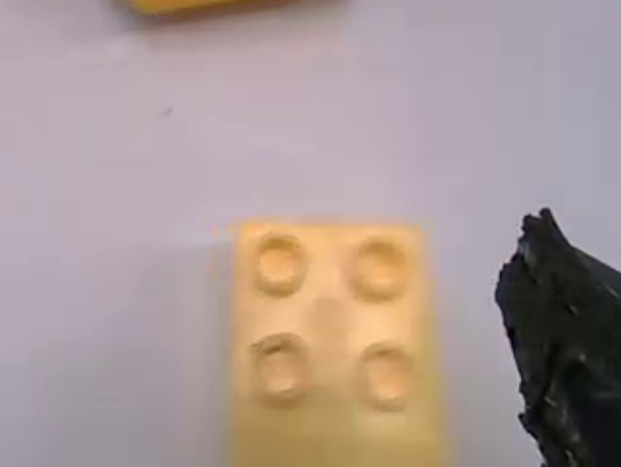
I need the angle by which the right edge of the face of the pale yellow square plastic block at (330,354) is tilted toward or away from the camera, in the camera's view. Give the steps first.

Normal (right, down, forward): (0.07, -0.23, -0.97)
Result: 5 degrees away

